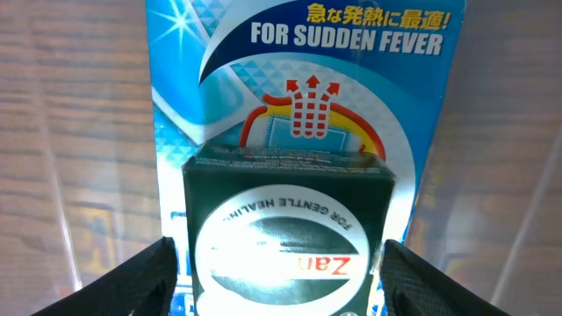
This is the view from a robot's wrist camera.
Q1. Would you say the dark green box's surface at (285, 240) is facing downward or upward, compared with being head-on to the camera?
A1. Down.

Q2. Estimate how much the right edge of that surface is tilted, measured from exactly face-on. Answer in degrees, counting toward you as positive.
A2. -2

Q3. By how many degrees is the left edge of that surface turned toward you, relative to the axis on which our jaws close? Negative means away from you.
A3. 1

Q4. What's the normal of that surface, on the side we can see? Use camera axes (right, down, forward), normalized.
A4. x=0.02, y=0.32, z=-0.95

